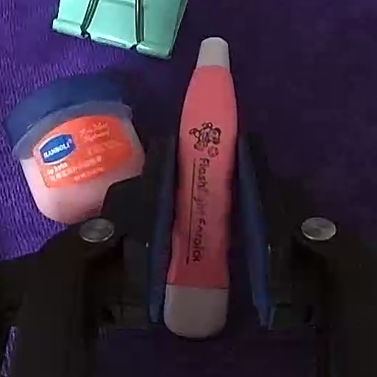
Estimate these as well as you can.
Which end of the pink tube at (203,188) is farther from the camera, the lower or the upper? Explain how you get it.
Ends: lower (192,337); upper (214,38)
Axis, upper to lower (right, down, forward): [-0.08, 0.98, -0.19]
Result: Upper.
